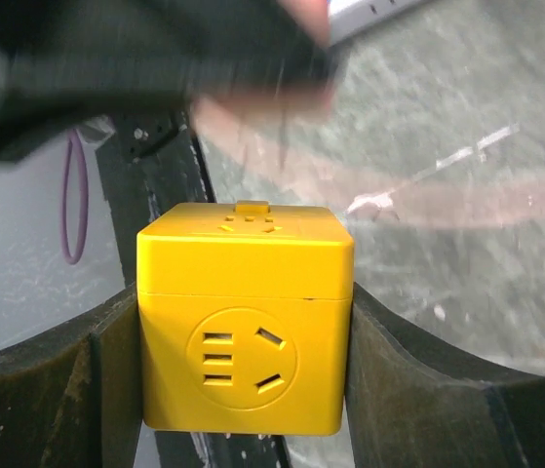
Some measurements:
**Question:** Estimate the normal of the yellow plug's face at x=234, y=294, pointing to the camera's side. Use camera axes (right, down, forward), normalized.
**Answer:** x=-0.03, y=0.19, z=-0.98

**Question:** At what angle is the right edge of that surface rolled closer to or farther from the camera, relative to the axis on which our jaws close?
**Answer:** 2° closer.

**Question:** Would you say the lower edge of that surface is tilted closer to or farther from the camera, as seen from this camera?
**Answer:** Farther.

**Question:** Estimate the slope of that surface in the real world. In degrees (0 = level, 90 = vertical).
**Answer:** 35°.

